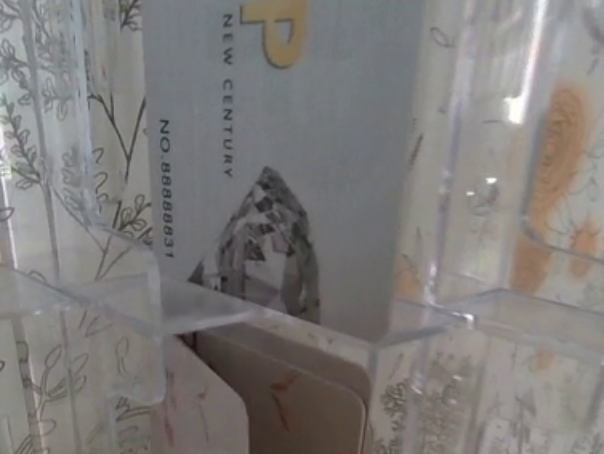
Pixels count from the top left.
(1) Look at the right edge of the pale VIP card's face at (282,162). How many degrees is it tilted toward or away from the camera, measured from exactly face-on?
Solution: toward by 44°
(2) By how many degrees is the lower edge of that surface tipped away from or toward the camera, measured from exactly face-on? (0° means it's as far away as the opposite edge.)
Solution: away by 5°
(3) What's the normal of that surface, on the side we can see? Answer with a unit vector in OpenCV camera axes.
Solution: x=-0.68, y=0.12, z=-0.73
